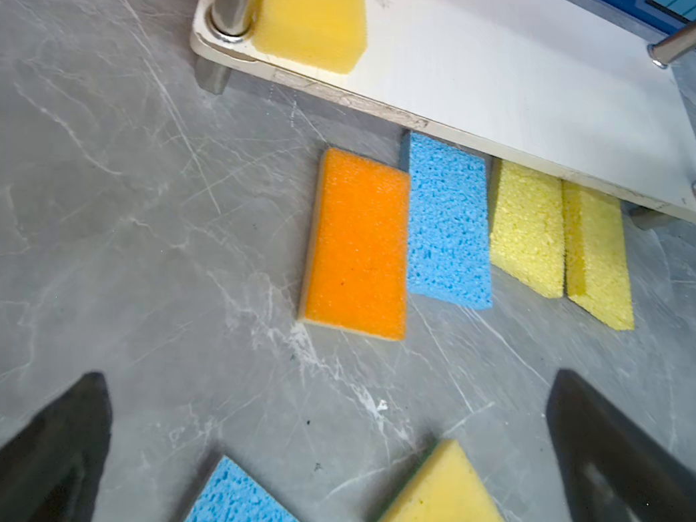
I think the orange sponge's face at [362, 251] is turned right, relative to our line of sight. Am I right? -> Yes
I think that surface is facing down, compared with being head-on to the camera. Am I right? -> No
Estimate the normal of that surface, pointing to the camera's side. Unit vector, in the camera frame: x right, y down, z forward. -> (0.43, -0.20, -0.88)
